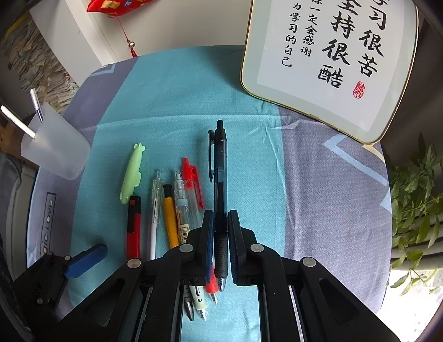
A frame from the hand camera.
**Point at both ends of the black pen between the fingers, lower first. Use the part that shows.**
(222, 291) and (217, 120)

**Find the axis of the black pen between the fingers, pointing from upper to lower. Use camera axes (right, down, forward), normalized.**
[0.03, 0.91, -0.42]

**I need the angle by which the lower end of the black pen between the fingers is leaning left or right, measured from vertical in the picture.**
2° right

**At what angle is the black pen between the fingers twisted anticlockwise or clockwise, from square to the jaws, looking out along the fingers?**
2° anticlockwise

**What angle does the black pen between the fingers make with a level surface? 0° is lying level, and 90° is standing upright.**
4°

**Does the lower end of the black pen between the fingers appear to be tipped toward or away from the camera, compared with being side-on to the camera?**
toward the camera

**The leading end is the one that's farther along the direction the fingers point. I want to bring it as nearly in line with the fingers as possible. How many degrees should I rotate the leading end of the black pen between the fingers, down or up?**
turn it 50° down

